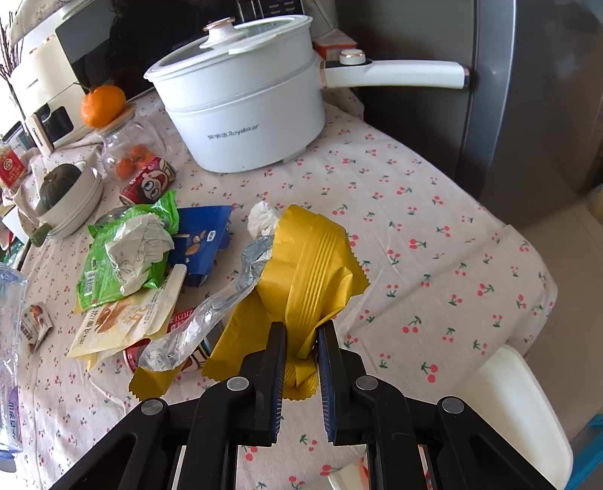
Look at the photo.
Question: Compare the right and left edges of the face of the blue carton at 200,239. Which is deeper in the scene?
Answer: Left.

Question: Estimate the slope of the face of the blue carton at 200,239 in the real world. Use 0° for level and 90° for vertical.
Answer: 3°.

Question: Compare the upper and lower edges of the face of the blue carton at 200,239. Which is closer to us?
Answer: Lower.

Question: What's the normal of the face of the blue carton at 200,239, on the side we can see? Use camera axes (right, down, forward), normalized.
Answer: (-0.18, -0.55, -0.81)

